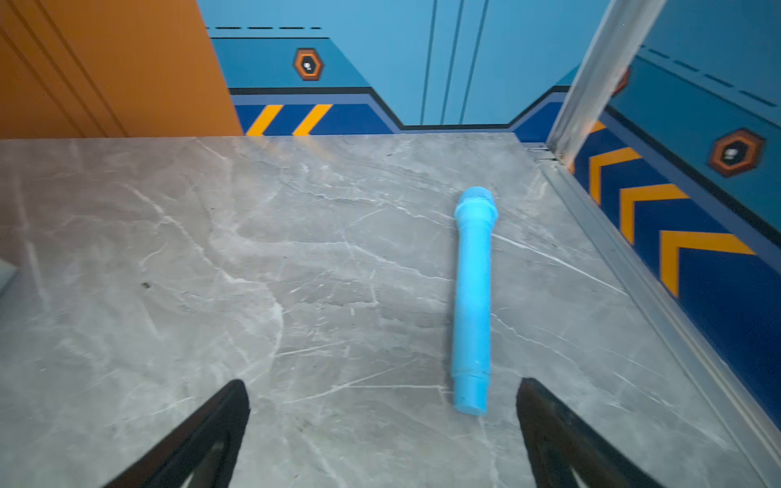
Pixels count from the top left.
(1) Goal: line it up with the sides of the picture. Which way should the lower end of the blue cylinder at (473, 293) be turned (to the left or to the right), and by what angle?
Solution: Turn it to the right by 2°
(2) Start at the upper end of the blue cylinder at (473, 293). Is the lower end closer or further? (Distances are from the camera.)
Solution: Closer
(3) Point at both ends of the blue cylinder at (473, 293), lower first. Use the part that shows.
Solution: (469, 414) and (477, 186)
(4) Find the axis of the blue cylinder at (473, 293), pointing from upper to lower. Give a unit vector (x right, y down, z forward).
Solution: [-0.22, 0.78, -0.59]
